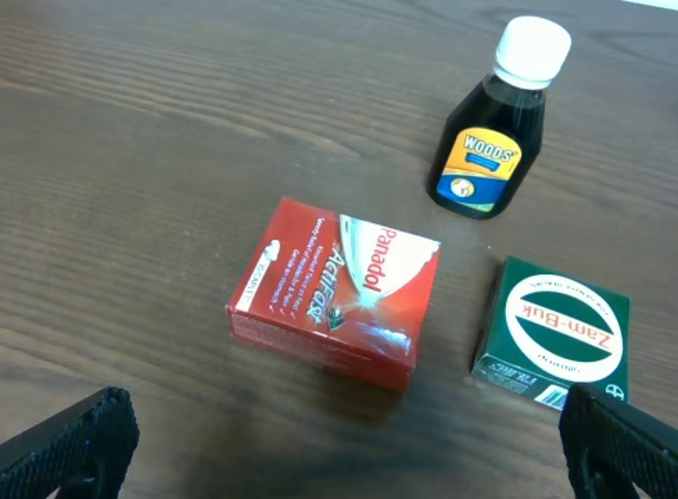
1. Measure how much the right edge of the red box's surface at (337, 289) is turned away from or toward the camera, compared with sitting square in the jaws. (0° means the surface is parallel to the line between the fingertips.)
away from the camera by 5°
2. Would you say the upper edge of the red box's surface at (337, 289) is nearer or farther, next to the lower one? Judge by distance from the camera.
farther
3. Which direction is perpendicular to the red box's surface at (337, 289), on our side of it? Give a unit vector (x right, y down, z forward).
x=0.09, y=-0.56, z=-0.83
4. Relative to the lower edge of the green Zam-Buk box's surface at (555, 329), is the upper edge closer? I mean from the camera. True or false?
false
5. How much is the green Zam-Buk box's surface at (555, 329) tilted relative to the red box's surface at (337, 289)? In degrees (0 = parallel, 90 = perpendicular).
2°
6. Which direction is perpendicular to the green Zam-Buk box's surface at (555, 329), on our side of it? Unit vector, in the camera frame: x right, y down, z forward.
x=0.06, y=-0.58, z=-0.81
